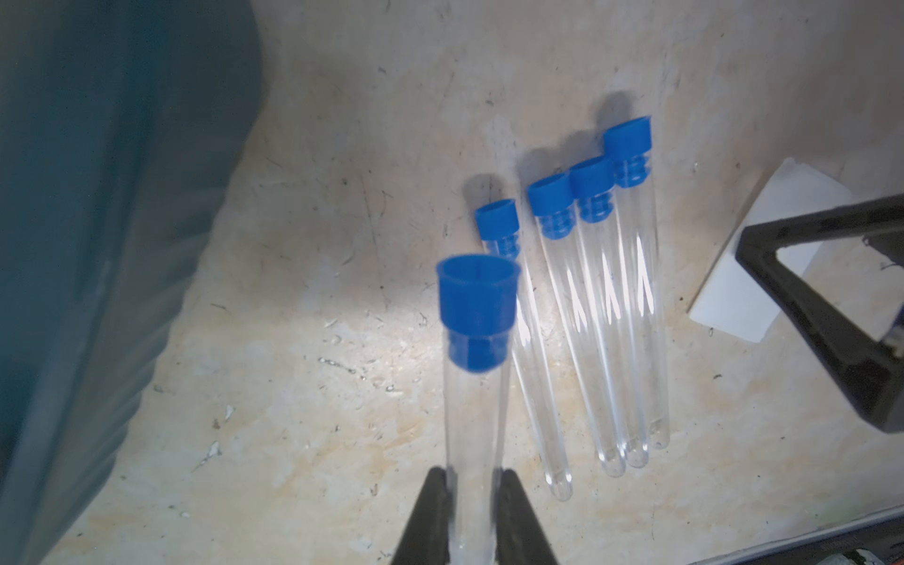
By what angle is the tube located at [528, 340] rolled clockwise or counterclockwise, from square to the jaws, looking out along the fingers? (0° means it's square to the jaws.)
15° counterclockwise

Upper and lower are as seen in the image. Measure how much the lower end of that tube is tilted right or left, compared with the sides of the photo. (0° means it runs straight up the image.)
11° right

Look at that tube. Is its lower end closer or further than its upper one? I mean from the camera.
further

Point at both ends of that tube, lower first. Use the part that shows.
[560, 501] and [501, 200]

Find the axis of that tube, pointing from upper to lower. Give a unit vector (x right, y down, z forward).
x=0.27, y=0.89, z=0.38

